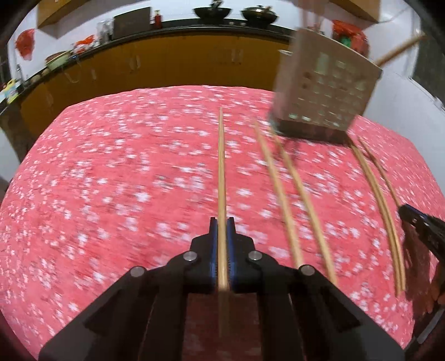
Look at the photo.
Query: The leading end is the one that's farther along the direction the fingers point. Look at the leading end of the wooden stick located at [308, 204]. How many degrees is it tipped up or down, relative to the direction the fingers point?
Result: Up by 37 degrees.
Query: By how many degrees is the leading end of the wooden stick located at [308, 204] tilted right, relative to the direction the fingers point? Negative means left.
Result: -9
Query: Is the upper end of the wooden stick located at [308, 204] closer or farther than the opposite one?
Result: Farther.
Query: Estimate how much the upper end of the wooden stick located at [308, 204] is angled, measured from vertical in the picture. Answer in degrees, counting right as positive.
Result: -23
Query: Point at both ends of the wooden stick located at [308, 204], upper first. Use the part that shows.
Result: [269, 127] and [335, 285]
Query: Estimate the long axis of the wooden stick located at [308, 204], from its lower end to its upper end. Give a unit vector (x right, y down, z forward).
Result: [-0.14, -0.78, 0.61]
